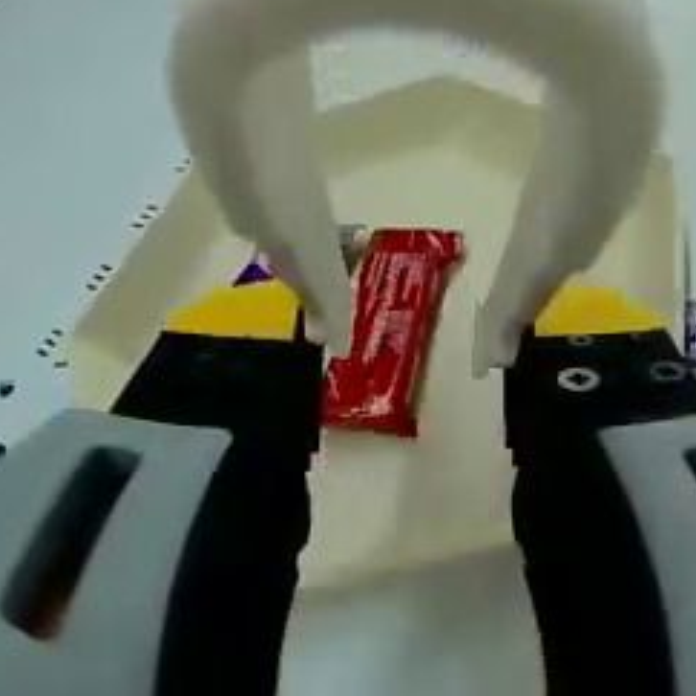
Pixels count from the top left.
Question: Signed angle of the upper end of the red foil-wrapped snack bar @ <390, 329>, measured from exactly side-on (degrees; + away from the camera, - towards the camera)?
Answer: 30

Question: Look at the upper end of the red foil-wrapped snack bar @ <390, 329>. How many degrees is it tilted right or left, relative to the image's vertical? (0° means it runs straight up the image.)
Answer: 16 degrees right

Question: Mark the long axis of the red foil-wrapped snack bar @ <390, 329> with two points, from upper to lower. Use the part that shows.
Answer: <419, 221> and <359, 434>

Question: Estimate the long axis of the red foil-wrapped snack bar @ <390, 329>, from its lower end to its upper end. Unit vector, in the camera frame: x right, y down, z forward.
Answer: (0.27, -0.85, 0.44)

